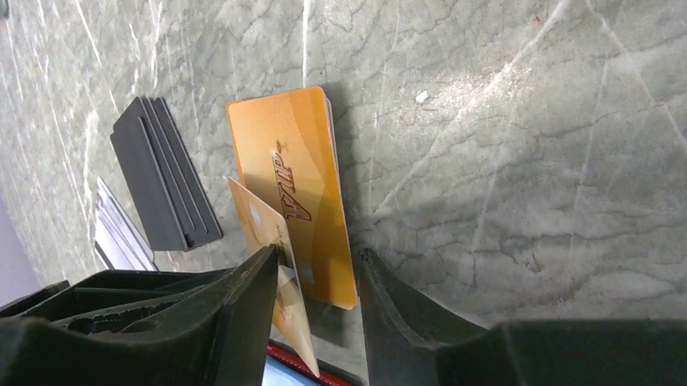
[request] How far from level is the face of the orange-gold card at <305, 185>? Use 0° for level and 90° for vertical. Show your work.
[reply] Normal (right, down, forward): [-0.59, 0.29, -0.76]
Up: [-0.60, 0.27, -0.75]
Result: 1°.
